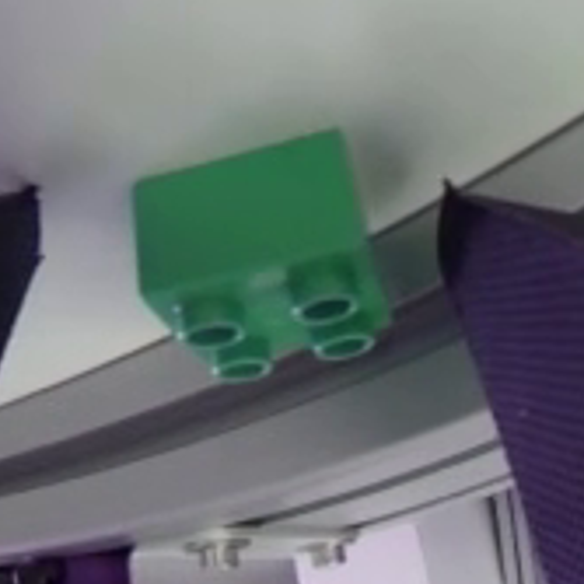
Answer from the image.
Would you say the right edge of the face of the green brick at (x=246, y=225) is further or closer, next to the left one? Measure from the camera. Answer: closer
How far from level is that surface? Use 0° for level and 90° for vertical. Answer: 88 degrees
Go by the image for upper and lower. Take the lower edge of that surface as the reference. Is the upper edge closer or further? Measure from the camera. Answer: further
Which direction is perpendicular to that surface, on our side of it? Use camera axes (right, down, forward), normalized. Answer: [-0.18, -0.37, -0.91]
